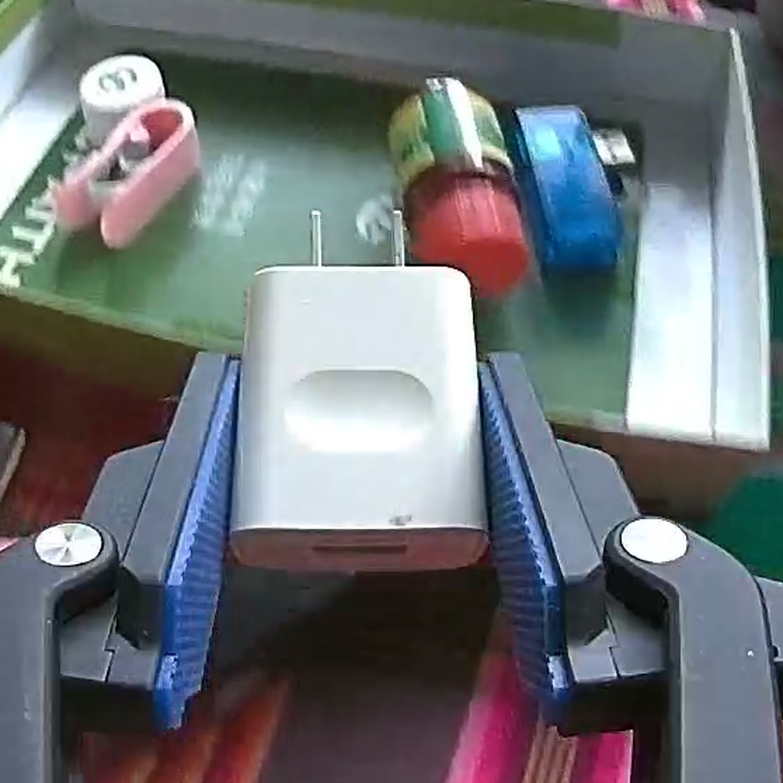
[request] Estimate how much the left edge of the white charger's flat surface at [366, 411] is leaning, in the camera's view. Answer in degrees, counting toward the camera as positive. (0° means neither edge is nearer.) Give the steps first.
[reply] Normal (right, down, forward): x=0.07, y=-0.41, z=-0.91
Result: 3
